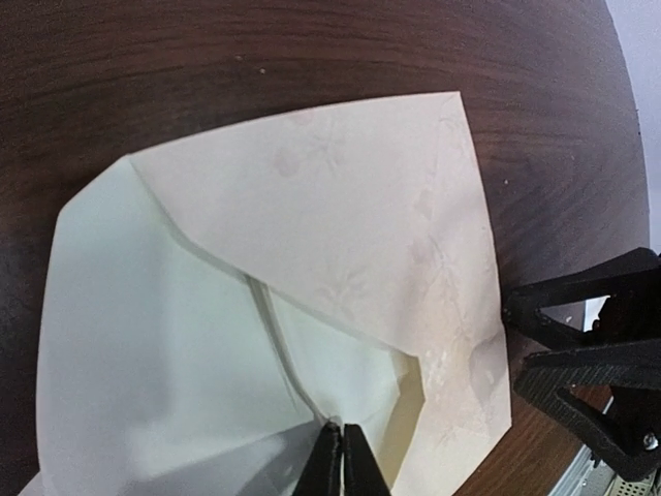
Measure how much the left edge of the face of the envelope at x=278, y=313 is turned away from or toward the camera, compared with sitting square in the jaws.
32° toward the camera

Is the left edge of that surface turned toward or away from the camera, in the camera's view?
Toward the camera

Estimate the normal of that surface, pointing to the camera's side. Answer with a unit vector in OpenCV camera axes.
x=0.50, y=0.03, z=-0.87

